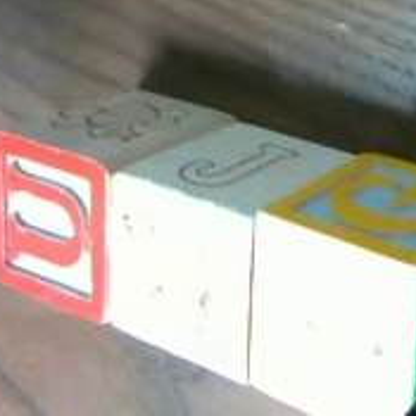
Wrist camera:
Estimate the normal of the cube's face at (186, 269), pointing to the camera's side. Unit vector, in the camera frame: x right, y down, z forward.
x=-0.70, y=0.29, z=-0.66
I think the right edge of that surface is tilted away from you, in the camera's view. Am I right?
No
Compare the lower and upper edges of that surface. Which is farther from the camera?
Lower
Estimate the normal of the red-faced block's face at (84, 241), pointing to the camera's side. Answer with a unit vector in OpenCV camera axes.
x=-0.70, y=0.32, z=-0.64
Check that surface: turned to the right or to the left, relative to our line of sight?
Left
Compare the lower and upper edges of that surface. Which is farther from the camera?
Lower
